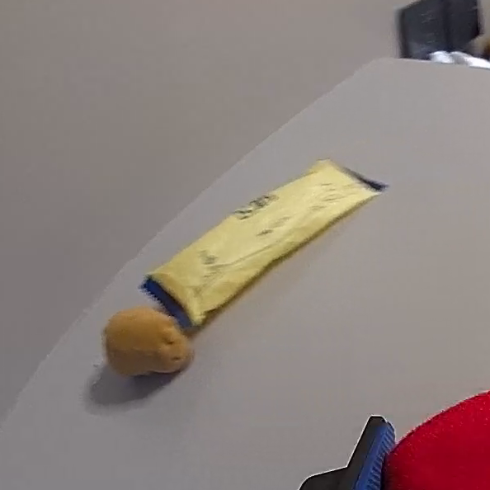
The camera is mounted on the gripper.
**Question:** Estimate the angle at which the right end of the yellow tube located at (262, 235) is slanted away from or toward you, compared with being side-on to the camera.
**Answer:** away by 28°

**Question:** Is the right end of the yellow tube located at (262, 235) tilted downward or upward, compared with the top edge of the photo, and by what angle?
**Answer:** up by 35°

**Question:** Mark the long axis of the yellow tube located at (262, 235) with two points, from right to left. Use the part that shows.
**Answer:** (372, 166) and (158, 312)

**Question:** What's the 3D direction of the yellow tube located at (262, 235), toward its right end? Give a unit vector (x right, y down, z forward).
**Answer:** (0.76, -0.51, 0.40)

